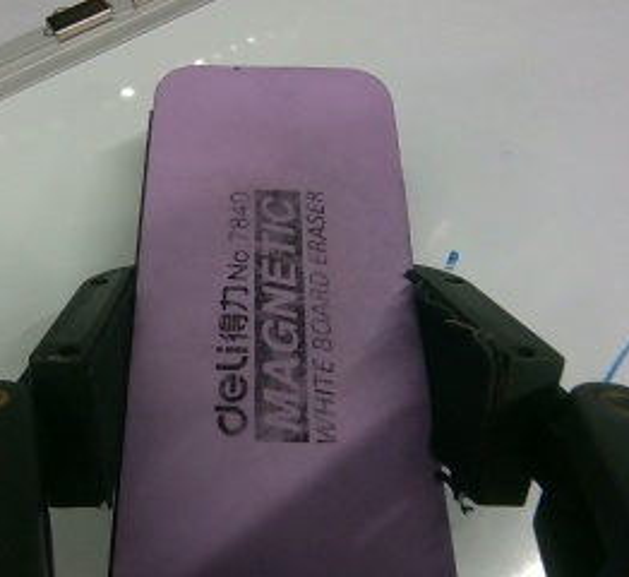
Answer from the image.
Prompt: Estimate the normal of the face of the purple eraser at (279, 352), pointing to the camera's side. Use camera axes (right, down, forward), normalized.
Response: x=0.18, y=-0.38, z=-0.91

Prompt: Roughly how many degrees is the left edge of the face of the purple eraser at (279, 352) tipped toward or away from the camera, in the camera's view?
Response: toward by 7°

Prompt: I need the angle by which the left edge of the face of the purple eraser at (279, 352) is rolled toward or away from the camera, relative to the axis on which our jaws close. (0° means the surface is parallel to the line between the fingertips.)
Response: toward by 1°

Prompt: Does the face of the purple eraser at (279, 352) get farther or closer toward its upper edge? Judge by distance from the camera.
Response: farther

